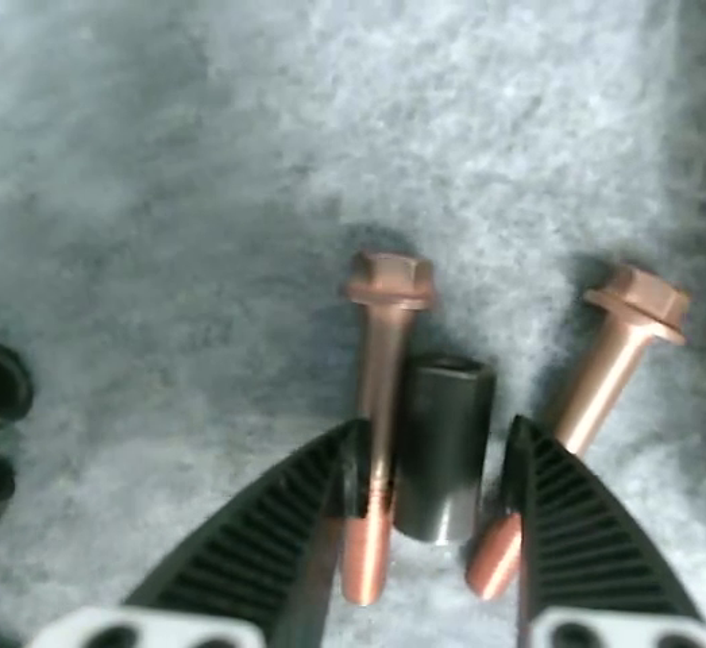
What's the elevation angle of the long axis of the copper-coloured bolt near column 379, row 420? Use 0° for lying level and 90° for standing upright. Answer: 5°.
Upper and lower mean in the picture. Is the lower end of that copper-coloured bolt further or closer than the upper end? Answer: Further.
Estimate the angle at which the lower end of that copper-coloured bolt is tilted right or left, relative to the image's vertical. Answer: Left by 4°.
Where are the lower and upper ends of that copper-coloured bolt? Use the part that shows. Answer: column 367, row 604 and column 390, row 253
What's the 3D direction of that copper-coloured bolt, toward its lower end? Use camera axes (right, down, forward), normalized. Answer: [-0.05, 0.98, 0.20]
